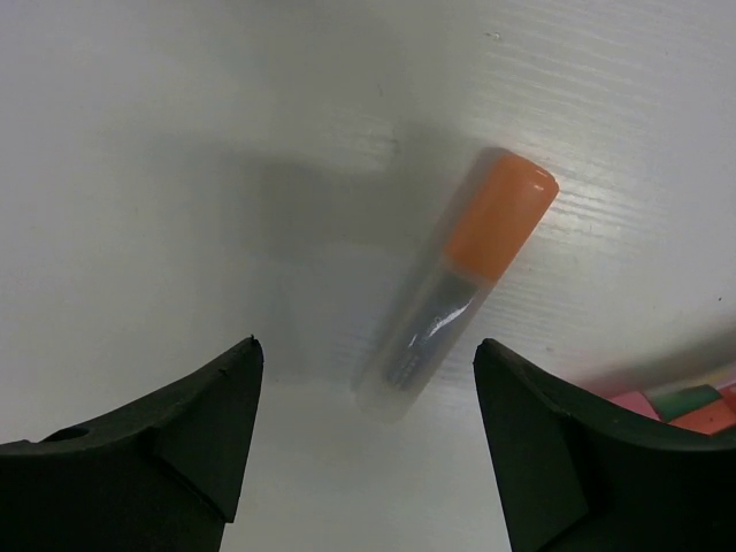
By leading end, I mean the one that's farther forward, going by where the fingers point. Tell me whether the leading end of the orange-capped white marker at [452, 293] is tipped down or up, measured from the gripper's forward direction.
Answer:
up
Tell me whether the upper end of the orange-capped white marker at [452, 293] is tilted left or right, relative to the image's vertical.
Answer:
right
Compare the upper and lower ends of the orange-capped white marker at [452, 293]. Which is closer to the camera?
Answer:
the upper end
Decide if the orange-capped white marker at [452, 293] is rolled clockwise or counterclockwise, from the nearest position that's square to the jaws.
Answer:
clockwise
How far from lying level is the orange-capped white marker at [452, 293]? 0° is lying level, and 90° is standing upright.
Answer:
7°
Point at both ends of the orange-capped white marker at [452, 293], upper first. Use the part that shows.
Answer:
[534, 163] and [374, 417]
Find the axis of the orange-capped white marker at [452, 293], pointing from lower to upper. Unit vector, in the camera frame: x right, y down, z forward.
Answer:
[0.41, -0.80, -0.44]
